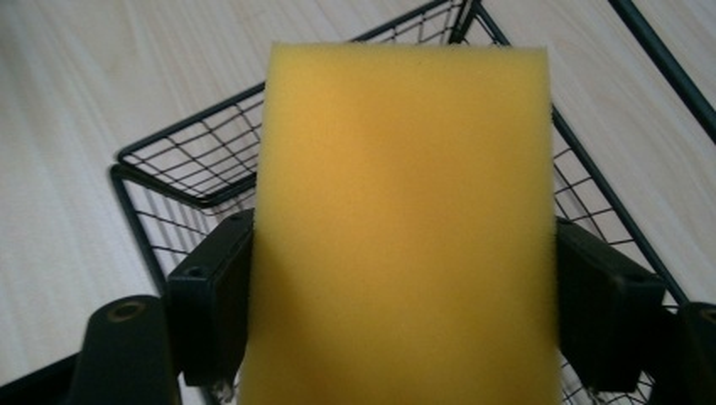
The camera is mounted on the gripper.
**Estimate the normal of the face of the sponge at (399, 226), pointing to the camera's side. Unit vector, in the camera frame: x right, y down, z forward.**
(-0.01, -0.11, -0.99)

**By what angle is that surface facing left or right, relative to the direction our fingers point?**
1° left

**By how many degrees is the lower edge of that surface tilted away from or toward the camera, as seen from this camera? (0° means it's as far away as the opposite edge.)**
2° toward the camera

